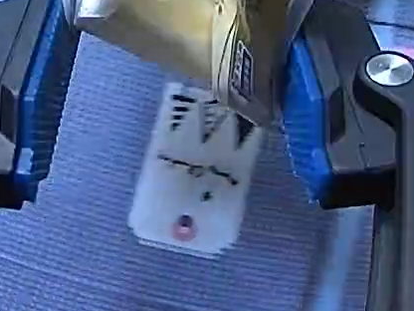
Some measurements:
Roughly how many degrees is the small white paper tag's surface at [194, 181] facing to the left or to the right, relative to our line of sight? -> 6 deg to the right
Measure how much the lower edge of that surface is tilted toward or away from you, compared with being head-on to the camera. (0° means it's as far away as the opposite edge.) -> 0 deg
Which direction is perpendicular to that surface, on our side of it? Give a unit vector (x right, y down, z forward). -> x=0.11, y=-0.04, z=-0.99
